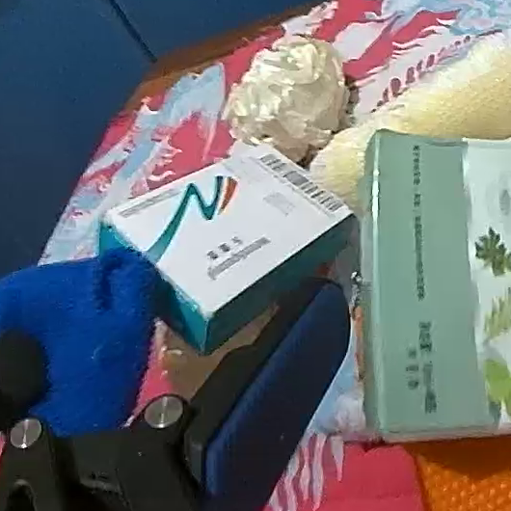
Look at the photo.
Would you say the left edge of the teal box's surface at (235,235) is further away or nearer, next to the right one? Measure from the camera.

Further away.

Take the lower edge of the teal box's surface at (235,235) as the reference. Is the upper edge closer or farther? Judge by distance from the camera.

Farther.

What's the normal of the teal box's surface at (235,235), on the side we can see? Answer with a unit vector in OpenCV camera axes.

(-0.12, -0.70, -0.71)

